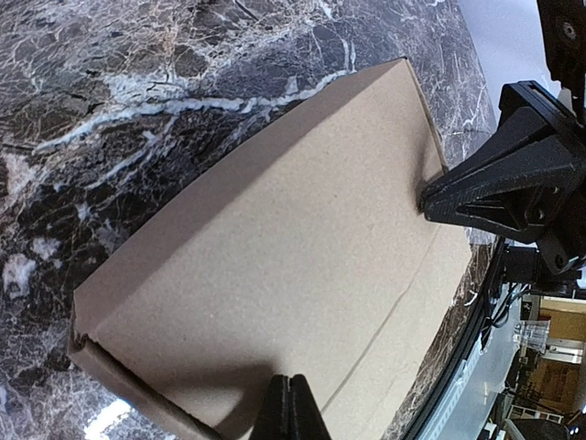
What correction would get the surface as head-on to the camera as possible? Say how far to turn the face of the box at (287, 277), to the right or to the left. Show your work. Normal (right, down, forward): (0.62, 0.00, -0.79)
Result: turn it left by 38 deg
